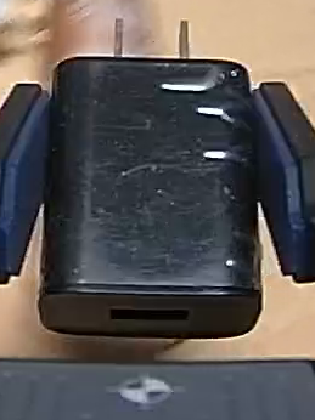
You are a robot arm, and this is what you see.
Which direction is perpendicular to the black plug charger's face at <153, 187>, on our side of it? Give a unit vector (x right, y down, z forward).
[0.02, -0.41, -0.91]
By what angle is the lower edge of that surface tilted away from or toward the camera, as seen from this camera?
toward the camera by 26°
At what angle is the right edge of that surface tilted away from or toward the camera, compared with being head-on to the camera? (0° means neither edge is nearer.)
away from the camera by 1°
